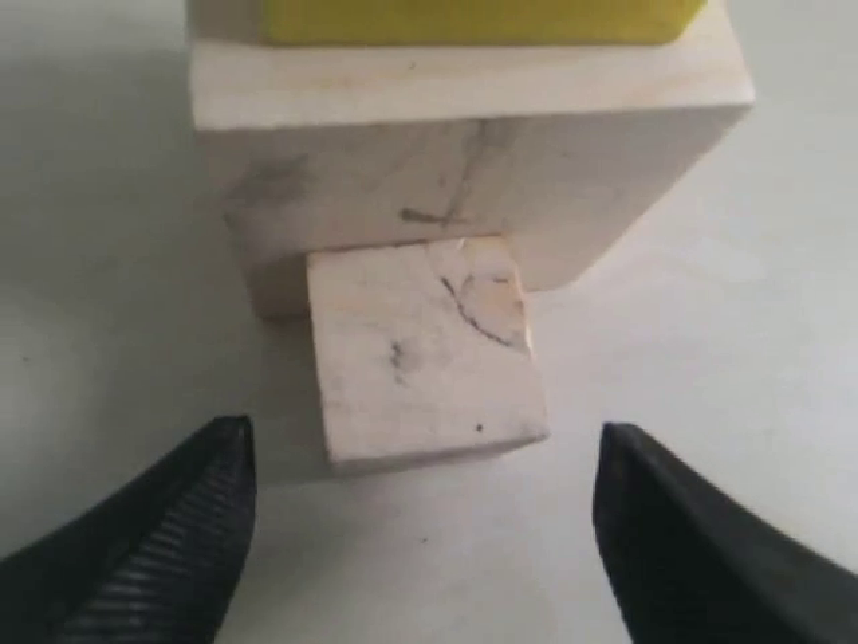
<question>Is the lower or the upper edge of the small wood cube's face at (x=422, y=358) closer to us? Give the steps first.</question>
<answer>Normal (right, down, forward): [0.15, -0.27, -0.95]
Result: lower</answer>
